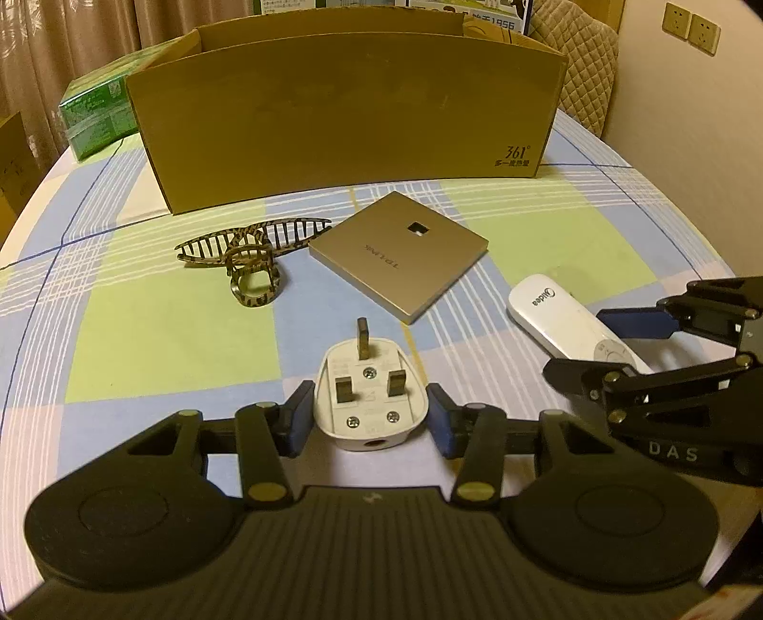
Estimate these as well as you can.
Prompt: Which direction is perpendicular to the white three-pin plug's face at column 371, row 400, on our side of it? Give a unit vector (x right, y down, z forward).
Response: (0.03, -0.64, -0.77)

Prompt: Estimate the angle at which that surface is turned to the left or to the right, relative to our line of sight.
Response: 1° right.

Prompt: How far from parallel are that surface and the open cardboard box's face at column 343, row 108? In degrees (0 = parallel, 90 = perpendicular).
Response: 85°.

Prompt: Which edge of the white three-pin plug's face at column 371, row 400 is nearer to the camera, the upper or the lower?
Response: Lower.

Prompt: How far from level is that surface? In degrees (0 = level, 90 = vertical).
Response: 3°.

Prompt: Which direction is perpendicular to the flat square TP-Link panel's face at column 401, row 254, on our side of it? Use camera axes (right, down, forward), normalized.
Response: (0.04, -0.60, -0.80)

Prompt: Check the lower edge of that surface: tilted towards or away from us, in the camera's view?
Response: Towards.

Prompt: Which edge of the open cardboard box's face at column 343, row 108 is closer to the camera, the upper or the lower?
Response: Upper.

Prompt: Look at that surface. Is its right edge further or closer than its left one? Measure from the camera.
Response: Further.

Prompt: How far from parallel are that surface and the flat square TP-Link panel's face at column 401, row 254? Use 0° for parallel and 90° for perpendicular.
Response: 88°.

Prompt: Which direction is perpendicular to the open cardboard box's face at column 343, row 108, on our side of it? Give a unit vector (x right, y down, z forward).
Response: (0.21, 0.81, -0.54)

